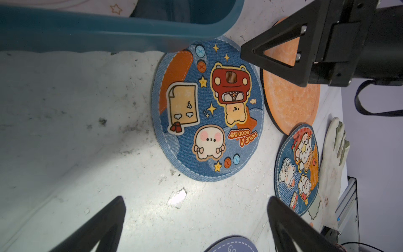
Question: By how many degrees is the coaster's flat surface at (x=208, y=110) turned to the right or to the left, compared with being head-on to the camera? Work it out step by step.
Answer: Normal (right, down, forward): [0.52, 0.02, -0.85]
Result: To the right by 34°

